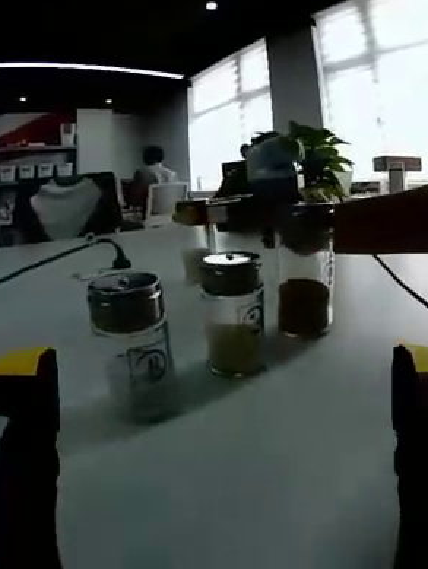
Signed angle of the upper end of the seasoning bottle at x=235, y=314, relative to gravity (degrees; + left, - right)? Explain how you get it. Ends: upper x=232, y=252; lower x=238, y=376
Axis, lower to upper (right, down, forward): [-0.06, -0.97, -0.24]
Up: [-0.06, -0.95, -0.30]
Result: 0
